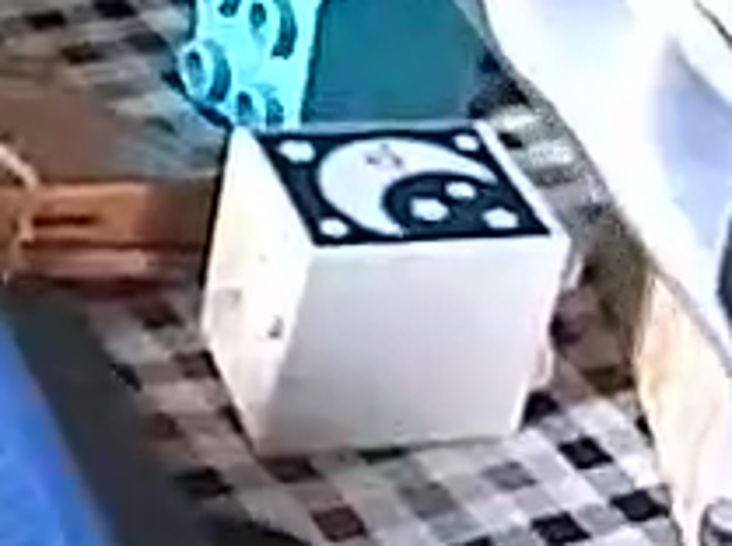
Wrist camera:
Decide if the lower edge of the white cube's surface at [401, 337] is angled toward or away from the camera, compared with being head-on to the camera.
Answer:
Away from the camera
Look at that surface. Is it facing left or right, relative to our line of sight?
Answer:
Right
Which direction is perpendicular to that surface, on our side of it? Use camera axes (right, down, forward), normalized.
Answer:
[0.34, 0.52, -0.78]
